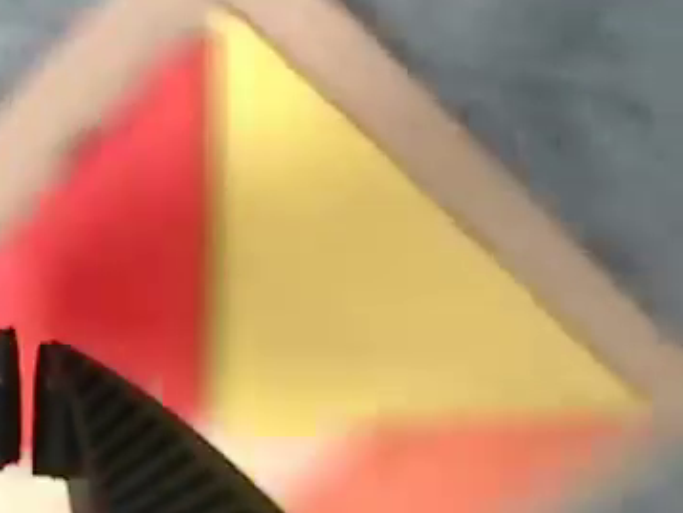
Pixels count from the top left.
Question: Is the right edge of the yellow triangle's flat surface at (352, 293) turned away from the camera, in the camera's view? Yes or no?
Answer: Yes

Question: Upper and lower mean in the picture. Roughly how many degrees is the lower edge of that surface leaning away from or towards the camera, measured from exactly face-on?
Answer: 28° away from the camera

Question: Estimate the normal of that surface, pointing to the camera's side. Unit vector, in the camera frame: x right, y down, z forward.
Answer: [0.25, 0.42, -0.87]

